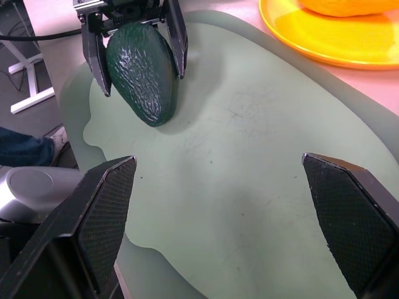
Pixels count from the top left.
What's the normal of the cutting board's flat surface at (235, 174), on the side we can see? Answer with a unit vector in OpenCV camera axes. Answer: [-0.16, -0.51, -0.84]
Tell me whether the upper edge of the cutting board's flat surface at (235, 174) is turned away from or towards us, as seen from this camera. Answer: Away from us
